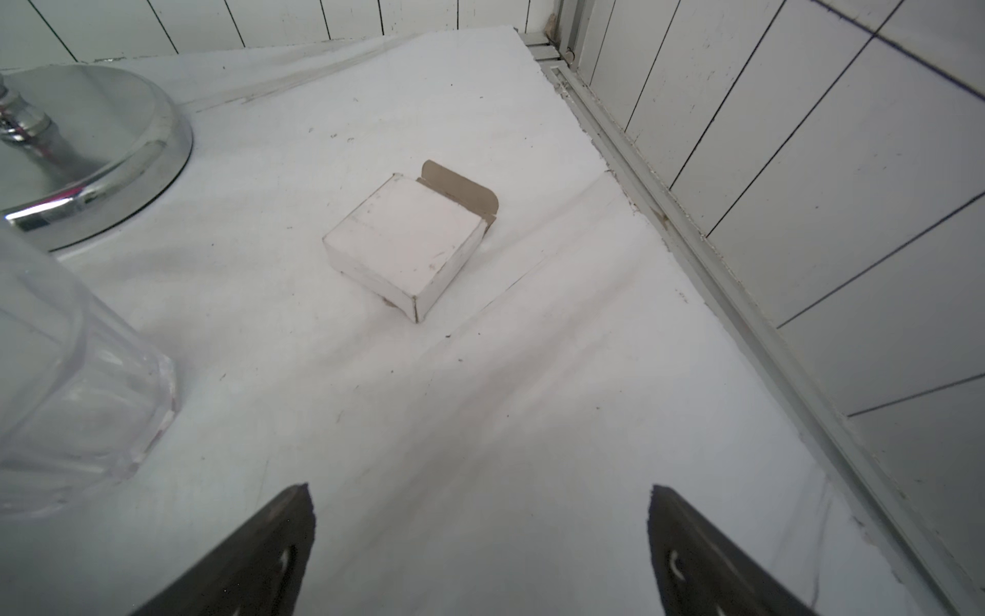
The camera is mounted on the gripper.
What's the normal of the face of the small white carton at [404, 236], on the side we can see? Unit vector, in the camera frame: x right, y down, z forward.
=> (0.08, -0.52, -0.85)
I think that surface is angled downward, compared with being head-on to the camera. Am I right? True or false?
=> False.
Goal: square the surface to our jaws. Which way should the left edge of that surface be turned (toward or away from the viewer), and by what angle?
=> Turn it away from the viewer by 4 degrees.
